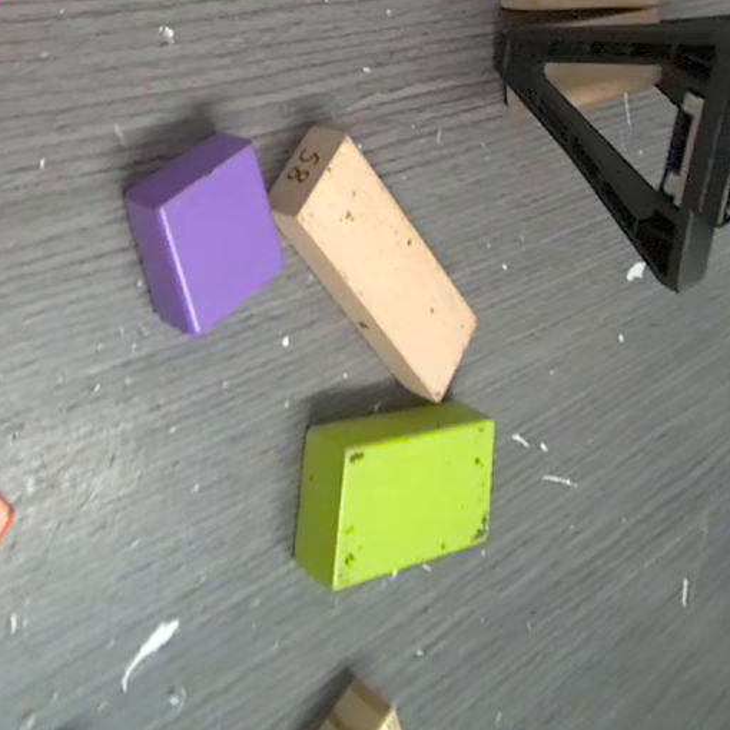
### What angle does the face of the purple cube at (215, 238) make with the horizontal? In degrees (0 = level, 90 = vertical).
1°

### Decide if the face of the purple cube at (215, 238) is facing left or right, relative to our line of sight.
right

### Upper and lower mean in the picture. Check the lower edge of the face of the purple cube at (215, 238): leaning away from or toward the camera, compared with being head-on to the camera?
away

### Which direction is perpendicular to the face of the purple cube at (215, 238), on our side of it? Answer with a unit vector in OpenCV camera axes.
(0.70, 0.27, -0.66)

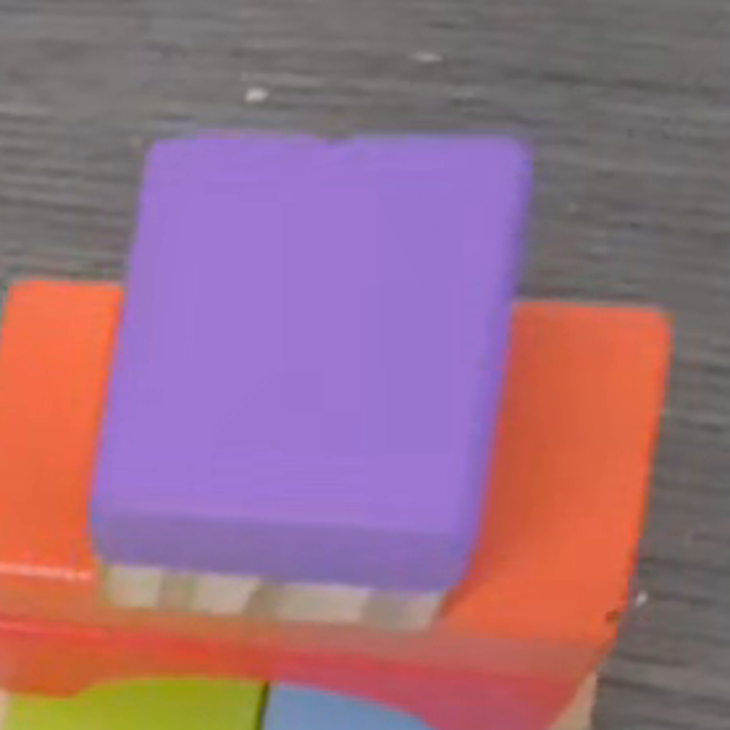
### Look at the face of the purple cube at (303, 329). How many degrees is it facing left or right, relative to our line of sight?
0°

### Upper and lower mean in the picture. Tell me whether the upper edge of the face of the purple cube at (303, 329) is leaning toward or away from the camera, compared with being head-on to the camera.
away

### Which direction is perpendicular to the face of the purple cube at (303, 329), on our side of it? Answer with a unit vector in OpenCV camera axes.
(0.02, -0.38, -0.93)

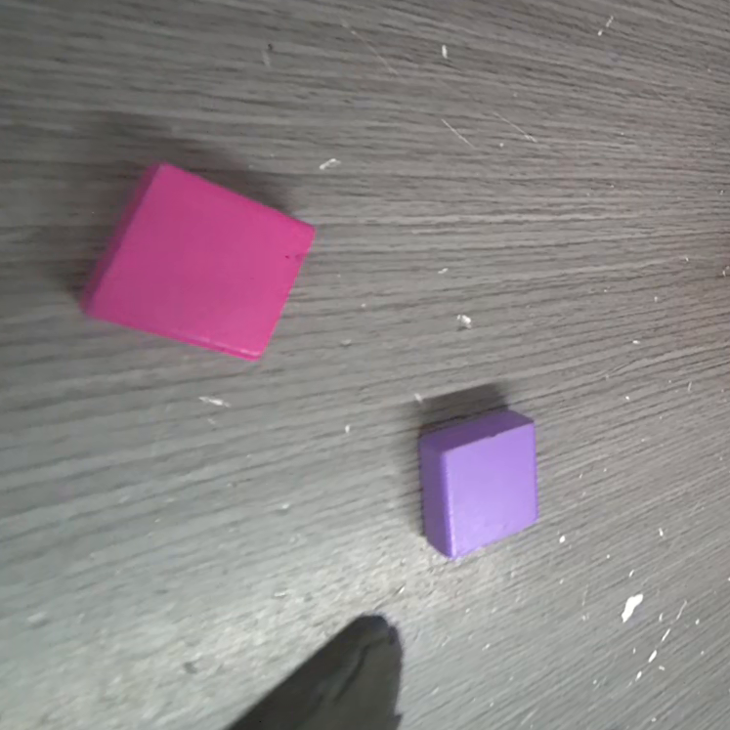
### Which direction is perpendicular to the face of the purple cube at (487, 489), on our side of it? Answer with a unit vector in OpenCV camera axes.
(0.36, 0.19, -0.91)

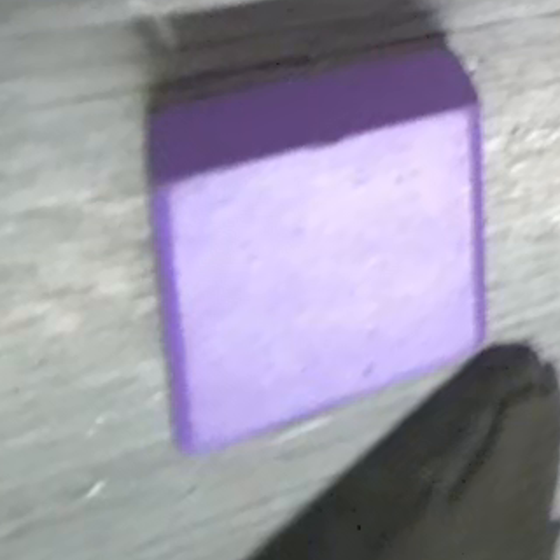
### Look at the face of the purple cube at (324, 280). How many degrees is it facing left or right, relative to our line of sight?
right by 13°

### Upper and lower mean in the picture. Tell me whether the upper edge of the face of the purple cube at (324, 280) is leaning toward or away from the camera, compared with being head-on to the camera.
toward

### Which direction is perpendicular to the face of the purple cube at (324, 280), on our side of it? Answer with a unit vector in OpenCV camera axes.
(0.17, 0.52, -0.83)

